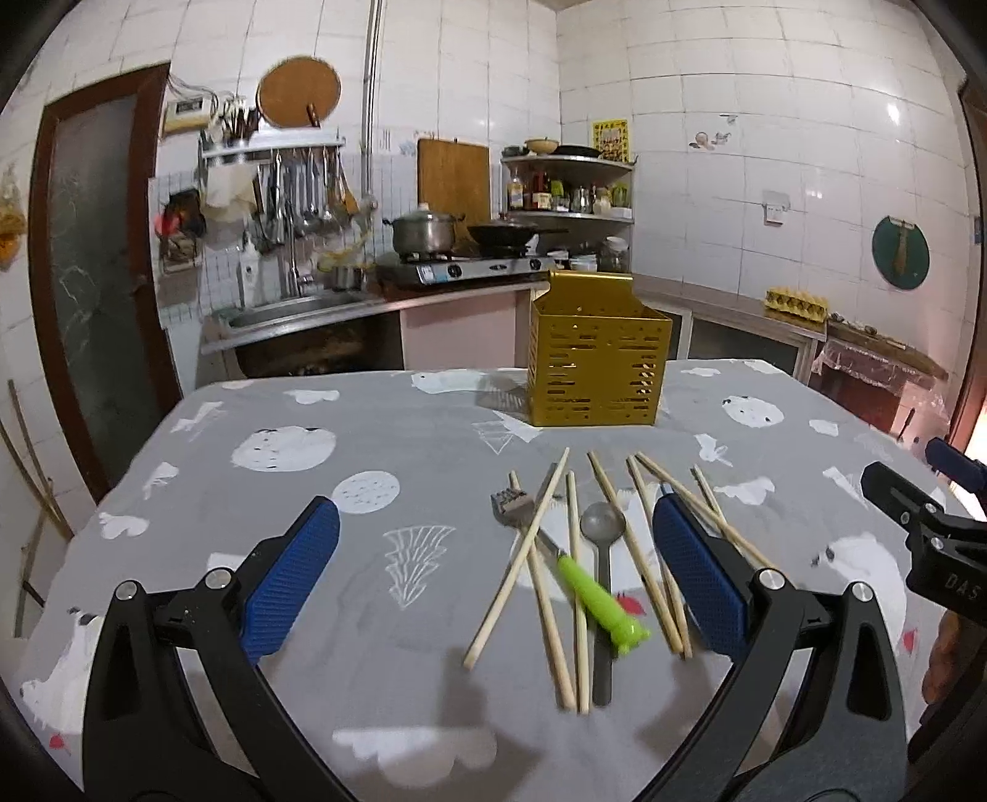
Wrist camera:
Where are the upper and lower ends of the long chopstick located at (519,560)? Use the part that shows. (567,448) and (465,667)
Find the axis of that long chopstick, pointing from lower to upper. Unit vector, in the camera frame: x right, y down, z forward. (0.38, -0.48, 0.79)
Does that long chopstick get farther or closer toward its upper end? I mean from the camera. Farther
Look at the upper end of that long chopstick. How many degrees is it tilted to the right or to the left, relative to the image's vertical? Right by 25 degrees
